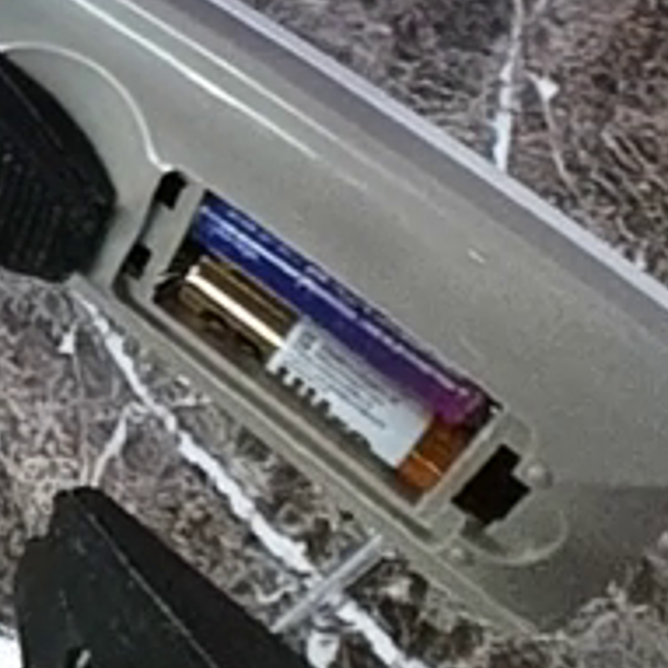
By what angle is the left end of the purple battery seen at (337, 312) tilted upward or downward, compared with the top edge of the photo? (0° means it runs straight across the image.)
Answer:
37 deg up
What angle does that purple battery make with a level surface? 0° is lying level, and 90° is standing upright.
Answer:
25 deg
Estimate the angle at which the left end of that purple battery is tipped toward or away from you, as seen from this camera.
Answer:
2 deg away
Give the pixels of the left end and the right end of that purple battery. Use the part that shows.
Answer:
(197, 207) and (477, 418)
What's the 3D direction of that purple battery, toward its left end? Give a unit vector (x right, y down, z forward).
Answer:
[-0.80, -0.59, 0.02]
